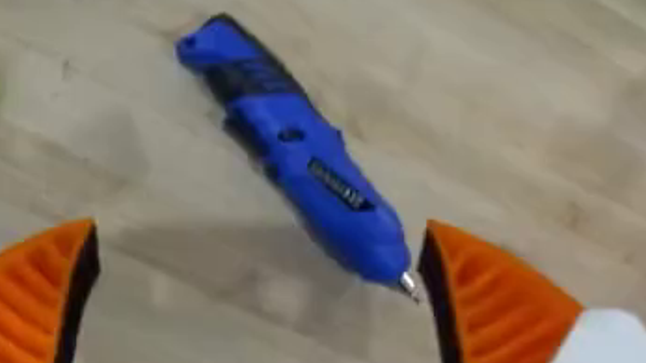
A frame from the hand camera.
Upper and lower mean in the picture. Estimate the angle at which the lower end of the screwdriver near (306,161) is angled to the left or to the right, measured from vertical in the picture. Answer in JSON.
{"direction": "right", "degrees": 36}
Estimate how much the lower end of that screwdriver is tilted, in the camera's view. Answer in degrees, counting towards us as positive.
-4
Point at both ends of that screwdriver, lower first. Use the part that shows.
(410,302) and (203,20)
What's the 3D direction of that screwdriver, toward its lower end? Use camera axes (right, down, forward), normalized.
[0.59, 0.80, 0.10]
